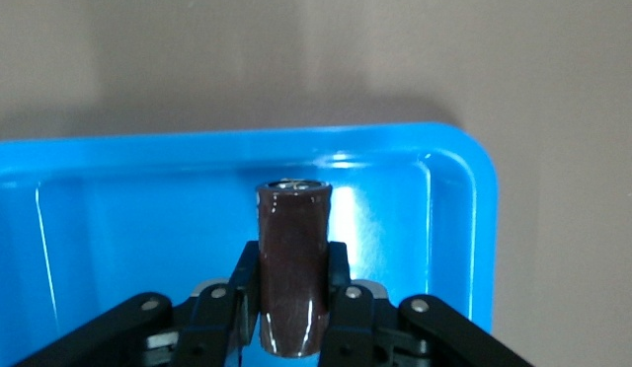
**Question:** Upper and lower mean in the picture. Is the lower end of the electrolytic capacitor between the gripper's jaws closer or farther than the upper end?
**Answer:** Farther.

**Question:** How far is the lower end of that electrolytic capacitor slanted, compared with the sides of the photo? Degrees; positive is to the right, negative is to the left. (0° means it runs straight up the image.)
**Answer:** -2

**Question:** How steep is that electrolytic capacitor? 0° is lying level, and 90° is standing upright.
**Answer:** 11°.

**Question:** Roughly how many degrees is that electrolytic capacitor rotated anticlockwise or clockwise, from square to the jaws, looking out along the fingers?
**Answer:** Clockwise by 3°.

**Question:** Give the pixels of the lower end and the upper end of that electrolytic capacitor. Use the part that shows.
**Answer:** (291,357) and (297,179)

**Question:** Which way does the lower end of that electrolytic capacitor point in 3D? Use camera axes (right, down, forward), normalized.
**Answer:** x=-0.03, y=1.00, z=0.09

